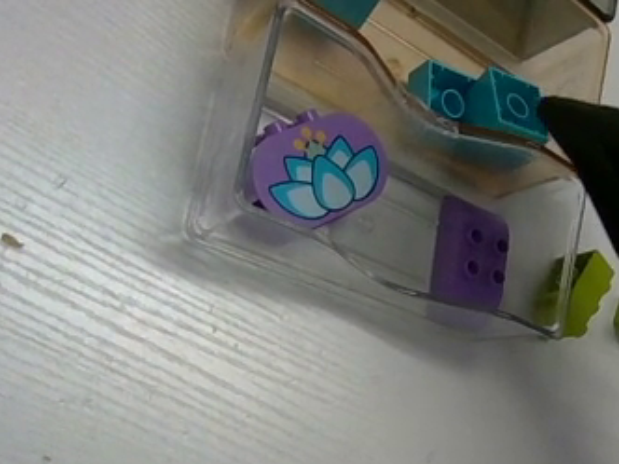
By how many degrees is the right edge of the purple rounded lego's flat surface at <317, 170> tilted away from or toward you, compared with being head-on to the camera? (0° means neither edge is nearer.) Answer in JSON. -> {"direction": "away", "degrees": 26}
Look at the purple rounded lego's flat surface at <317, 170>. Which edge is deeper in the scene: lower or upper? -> Upper
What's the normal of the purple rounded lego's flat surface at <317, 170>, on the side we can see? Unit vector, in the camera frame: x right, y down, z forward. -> [0.41, -0.22, -0.88]
